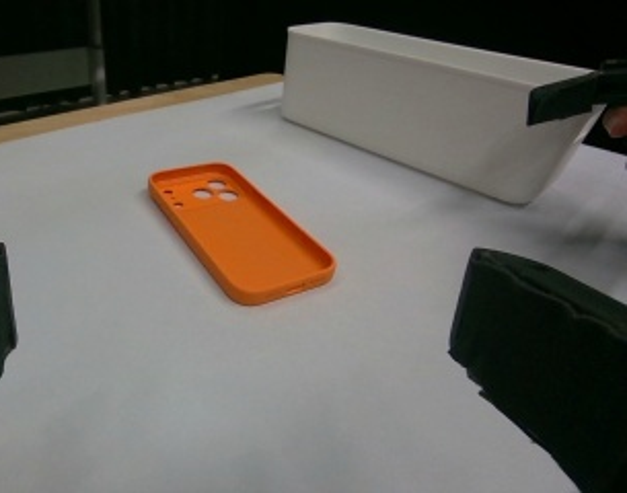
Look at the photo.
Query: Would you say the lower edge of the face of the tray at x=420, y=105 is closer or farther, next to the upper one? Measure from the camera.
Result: farther
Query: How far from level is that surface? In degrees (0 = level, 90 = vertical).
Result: 88°
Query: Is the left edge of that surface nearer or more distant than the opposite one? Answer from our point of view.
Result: more distant
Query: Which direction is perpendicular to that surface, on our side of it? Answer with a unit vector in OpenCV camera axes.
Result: [-0.58, 0.39, -0.72]
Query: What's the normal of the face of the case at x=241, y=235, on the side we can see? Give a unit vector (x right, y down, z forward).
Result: [0.22, -0.80, -0.55]
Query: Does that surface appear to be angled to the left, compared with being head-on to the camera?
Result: no
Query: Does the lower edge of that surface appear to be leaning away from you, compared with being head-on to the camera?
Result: no
